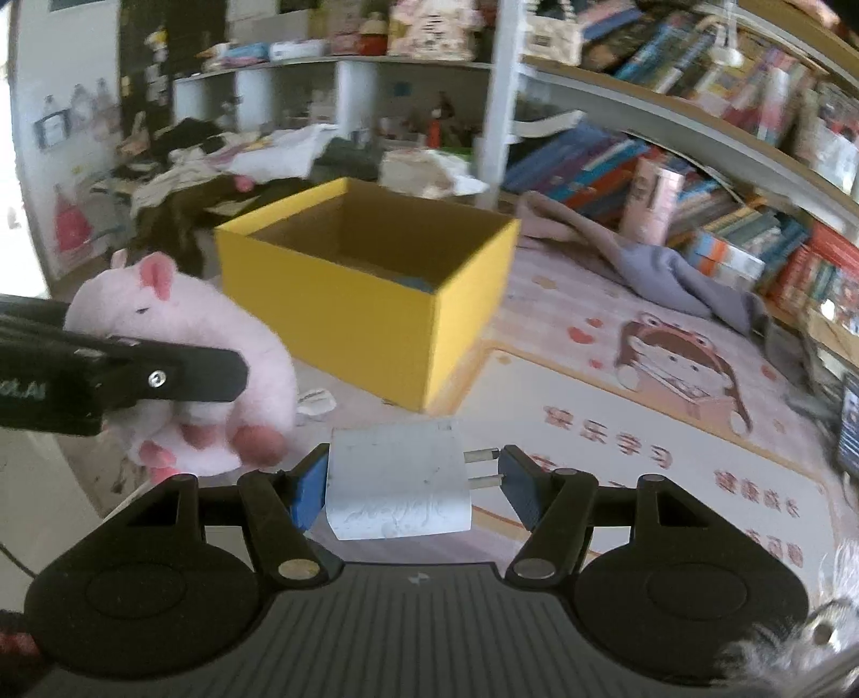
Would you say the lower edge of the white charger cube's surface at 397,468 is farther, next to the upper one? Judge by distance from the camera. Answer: no
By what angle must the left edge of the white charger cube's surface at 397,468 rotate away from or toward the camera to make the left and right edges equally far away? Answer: 0°
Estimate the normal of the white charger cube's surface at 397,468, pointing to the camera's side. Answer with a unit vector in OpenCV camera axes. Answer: [0.05, -0.77, -0.64]
